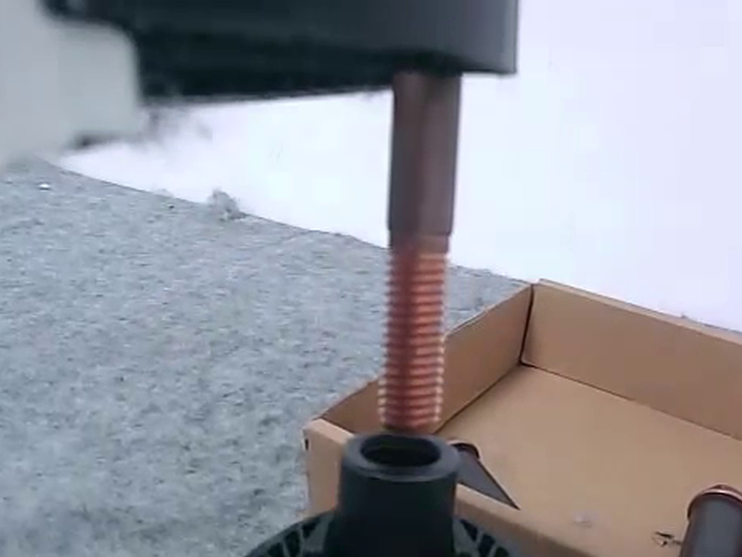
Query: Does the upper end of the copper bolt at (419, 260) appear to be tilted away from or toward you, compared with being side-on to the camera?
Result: toward me
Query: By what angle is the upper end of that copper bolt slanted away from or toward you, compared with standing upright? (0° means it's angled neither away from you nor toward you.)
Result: away from me by 6 degrees
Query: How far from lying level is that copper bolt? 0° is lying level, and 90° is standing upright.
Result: 83 degrees
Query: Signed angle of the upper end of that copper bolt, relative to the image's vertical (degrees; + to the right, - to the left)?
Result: 3
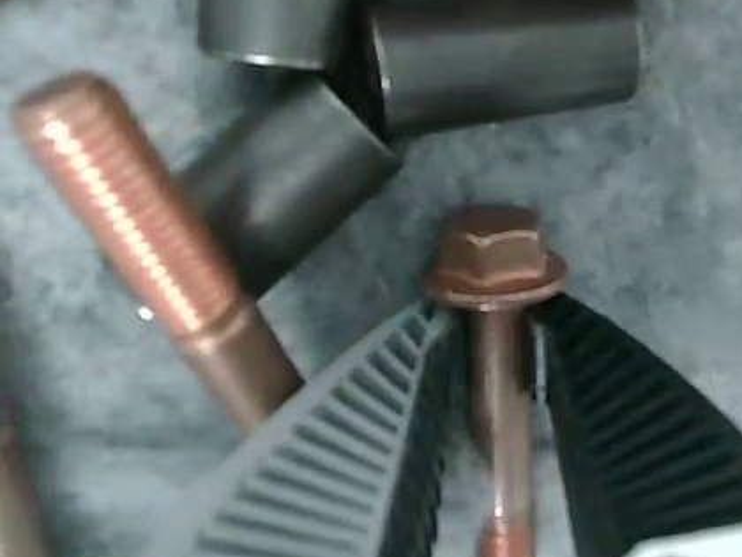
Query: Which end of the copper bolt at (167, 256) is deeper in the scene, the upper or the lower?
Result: the lower end
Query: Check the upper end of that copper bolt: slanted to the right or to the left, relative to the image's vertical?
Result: to the left
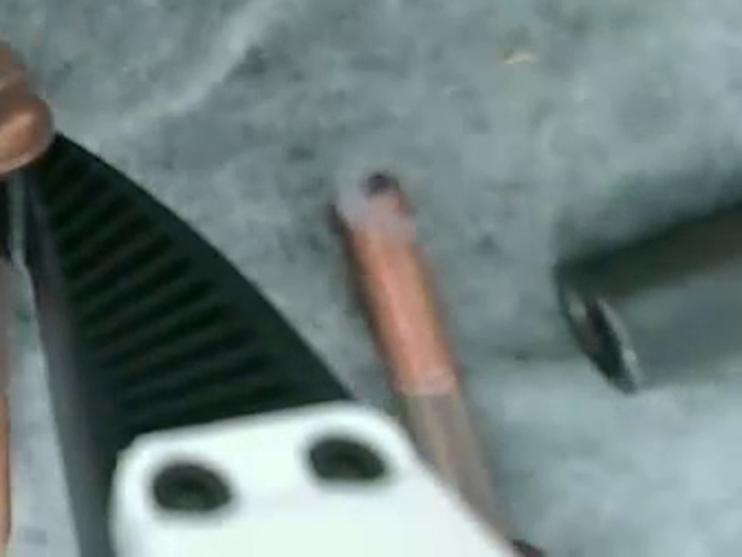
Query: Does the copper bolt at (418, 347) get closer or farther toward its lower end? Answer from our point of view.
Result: farther
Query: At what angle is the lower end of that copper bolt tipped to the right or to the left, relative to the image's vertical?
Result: to the right by 18 degrees
